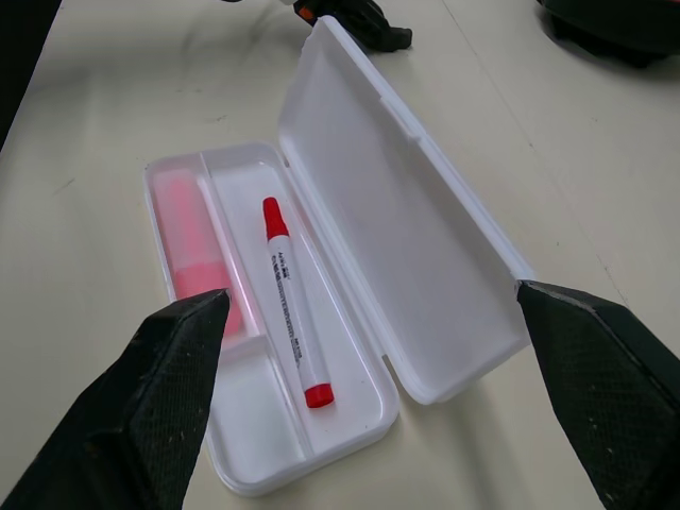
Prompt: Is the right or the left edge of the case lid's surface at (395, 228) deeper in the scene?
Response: left

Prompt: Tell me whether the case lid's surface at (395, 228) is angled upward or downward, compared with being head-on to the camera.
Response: down

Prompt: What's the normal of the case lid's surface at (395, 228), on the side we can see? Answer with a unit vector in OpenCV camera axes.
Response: (-0.88, 0.14, -0.46)

